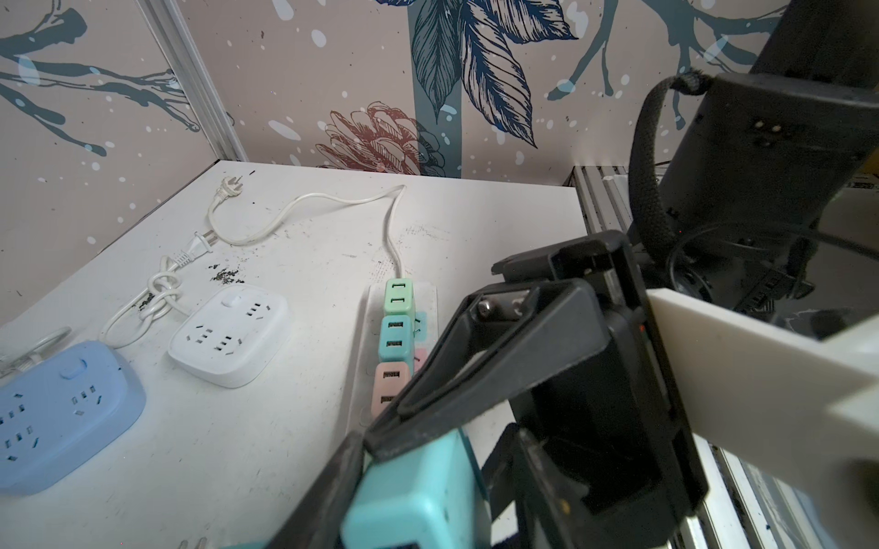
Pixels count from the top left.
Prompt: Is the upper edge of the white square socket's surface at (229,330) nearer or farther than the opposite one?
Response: farther

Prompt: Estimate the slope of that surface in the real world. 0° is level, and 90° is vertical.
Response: 1°

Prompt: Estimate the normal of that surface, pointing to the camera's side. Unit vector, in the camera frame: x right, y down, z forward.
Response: (-0.02, -0.69, -0.73)

